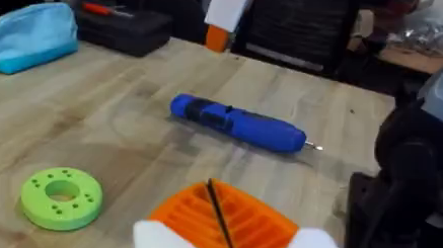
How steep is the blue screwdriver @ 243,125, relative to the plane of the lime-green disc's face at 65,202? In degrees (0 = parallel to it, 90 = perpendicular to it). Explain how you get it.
Ends: left 171,101; right 322,151
Axis, right to left (right, down, forward): x=-0.92, y=-0.34, z=0.20
Other normal: x=0.26, y=-0.84, z=-0.47
Result: 3°
